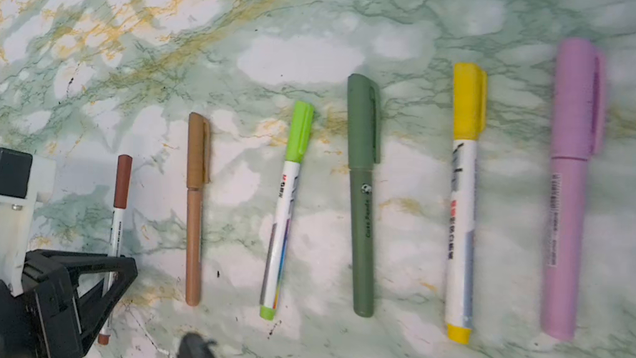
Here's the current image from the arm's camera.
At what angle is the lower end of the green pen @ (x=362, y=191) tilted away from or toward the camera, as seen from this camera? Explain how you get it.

Ends: lower (x=362, y=316); upper (x=362, y=73)
Axis, upper to lower (right, down, forward): (-0.05, 0.99, -0.10)
Result: 5° toward the camera

